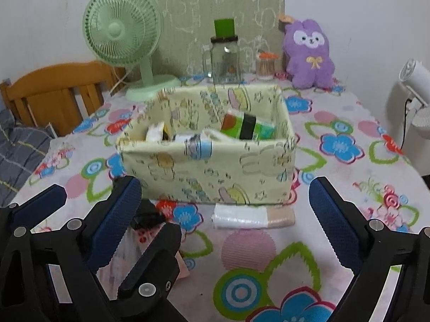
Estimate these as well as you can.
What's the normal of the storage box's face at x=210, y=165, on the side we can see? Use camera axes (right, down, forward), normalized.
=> x=-0.12, y=0.66, z=-0.74
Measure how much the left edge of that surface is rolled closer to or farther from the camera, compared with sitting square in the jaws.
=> 5° farther from the camera
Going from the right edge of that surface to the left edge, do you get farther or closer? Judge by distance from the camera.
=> Farther
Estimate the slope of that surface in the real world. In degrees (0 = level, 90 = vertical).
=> 89°
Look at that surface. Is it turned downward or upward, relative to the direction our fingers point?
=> Downward
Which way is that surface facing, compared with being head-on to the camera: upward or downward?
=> Downward
